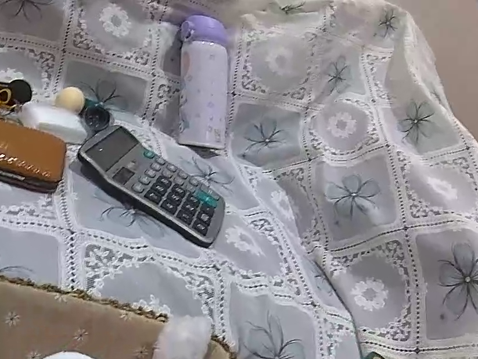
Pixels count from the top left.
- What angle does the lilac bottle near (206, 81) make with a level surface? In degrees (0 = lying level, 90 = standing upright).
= 54°
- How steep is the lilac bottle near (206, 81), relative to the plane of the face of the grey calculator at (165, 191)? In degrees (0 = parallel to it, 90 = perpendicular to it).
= 55°
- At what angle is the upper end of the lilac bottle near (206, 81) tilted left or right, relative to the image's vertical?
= 2° right
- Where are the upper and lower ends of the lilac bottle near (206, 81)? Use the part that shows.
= (206, 15) and (202, 147)
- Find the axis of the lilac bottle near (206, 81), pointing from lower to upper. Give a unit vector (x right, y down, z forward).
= (0.14, -0.99, 0.00)
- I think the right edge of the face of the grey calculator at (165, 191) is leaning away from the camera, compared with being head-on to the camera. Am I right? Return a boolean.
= true
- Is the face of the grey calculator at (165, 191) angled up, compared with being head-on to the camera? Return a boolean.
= true
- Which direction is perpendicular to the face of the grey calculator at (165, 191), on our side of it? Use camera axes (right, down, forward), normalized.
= (0.57, -0.75, -0.33)
